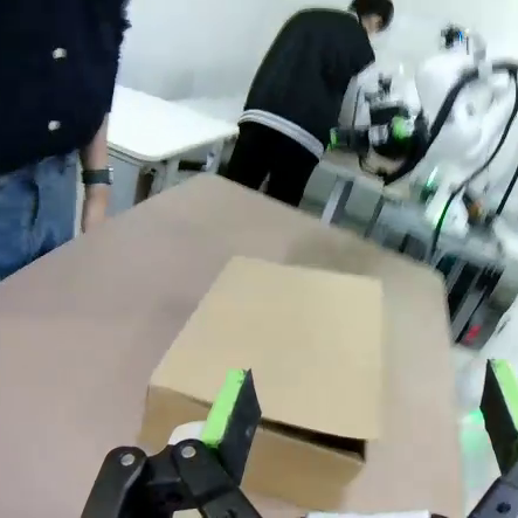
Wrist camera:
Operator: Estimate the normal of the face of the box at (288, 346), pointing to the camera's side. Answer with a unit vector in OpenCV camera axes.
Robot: [0.11, -0.87, -0.47]
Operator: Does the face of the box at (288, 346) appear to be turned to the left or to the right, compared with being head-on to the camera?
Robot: right
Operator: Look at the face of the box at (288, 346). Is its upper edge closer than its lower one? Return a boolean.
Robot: false
